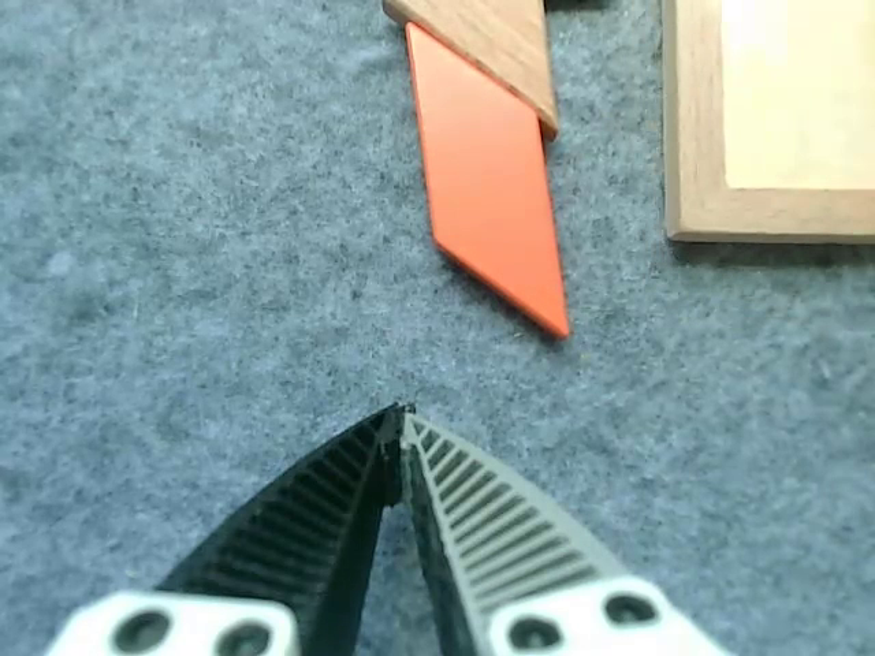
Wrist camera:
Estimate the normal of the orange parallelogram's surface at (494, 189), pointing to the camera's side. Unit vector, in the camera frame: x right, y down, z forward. (-0.02, -0.07, -1.00)
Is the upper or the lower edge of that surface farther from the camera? Upper
